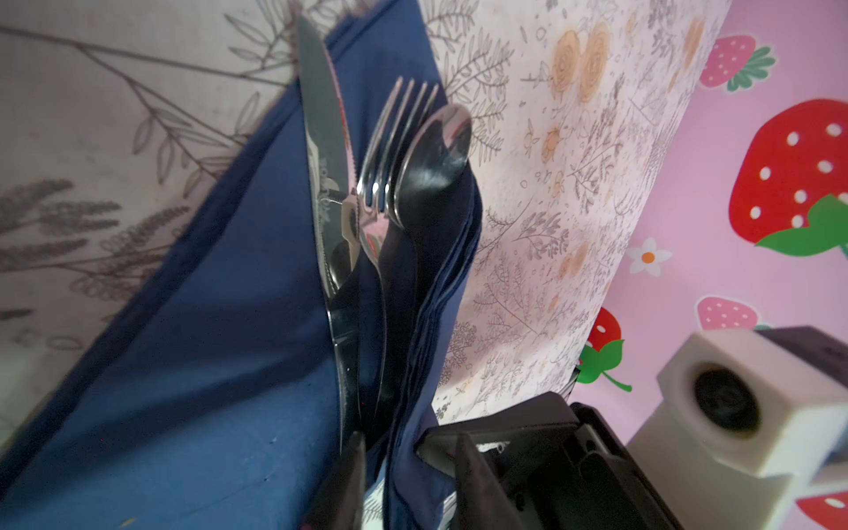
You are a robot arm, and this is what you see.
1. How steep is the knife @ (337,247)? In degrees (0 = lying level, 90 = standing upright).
0 deg
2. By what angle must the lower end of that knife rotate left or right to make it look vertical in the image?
Turn it 5 deg left
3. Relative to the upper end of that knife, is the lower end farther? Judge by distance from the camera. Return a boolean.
True
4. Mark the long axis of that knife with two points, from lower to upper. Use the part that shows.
(353,446) and (317,16)
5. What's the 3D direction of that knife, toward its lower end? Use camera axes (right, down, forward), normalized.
x=-0.05, y=0.90, z=0.44
